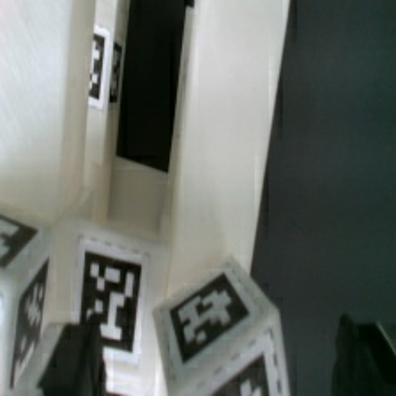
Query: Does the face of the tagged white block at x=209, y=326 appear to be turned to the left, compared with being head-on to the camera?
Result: Yes
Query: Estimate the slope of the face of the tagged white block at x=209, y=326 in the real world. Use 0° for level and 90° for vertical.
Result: 87°
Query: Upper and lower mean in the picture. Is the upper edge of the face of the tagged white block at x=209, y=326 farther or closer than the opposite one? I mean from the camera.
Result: Farther
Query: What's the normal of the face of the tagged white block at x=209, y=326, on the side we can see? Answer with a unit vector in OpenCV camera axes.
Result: (-0.26, -0.93, -0.27)
